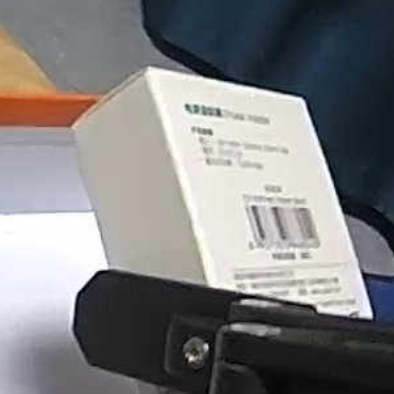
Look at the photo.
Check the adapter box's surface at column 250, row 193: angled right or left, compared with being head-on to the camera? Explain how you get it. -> Normal (right, down, forward): x=0.69, y=-0.39, z=-0.61
Result: Right
